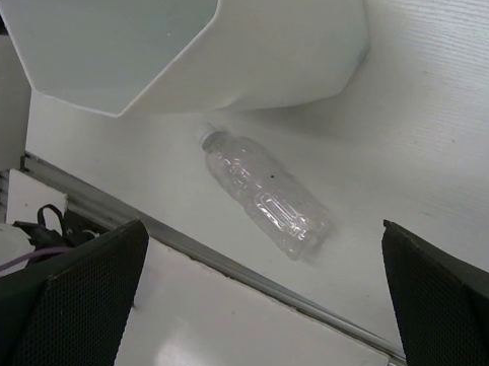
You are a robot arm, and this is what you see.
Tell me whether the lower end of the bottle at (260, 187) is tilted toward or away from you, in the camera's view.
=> Toward me.
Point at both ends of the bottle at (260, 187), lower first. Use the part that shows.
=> (318, 246) and (202, 128)
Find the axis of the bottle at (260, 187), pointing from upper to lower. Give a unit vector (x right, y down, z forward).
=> (0.61, 0.64, -0.46)
